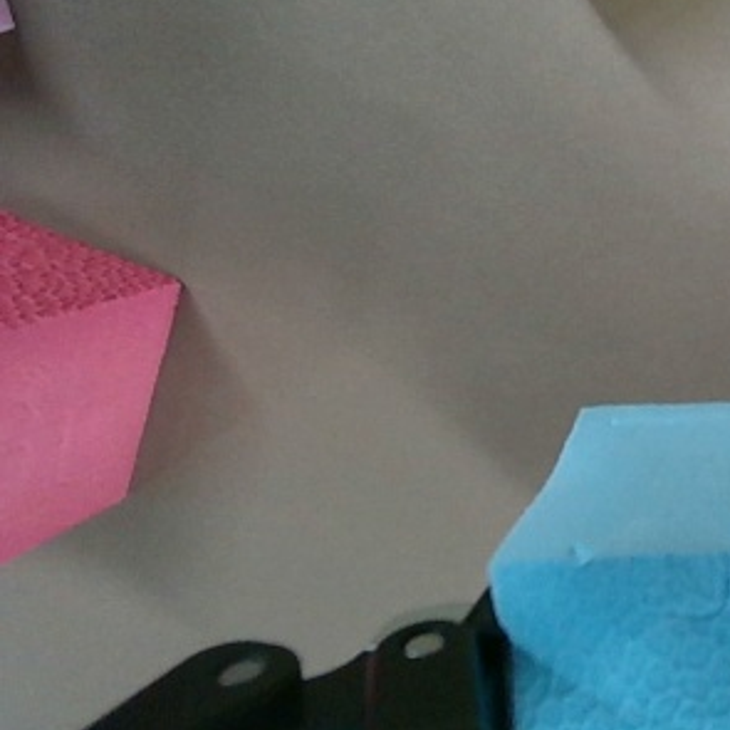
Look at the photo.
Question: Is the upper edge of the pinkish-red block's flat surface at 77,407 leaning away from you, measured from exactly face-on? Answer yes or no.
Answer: No.

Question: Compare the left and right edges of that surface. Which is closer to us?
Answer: The left edge.

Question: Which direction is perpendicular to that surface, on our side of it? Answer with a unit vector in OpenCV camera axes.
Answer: [0.86, 0.38, -0.35]

